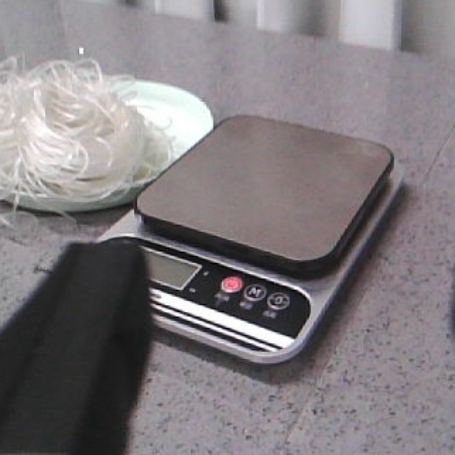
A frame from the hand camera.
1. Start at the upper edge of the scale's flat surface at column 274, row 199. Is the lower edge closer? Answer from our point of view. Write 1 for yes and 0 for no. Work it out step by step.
Normal (right, down, forward): [-0.06, -0.79, -0.61]
Result: 1
